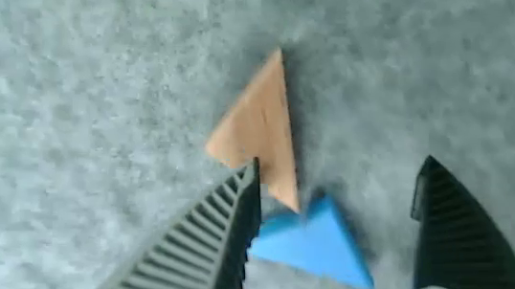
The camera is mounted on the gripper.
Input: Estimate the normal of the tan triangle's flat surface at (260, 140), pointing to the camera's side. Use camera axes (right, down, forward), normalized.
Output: [-0.09, 0.51, -0.85]
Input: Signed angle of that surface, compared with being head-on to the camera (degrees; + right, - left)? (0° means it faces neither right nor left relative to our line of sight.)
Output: -5
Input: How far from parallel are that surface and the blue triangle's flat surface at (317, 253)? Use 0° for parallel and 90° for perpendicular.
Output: 2 degrees.
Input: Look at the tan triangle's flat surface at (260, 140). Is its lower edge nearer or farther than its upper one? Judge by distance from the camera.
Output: Farther.
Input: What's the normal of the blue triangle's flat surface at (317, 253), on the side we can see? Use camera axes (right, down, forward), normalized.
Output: [-0.09, 0.49, -0.87]
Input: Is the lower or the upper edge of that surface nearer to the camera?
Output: Upper.
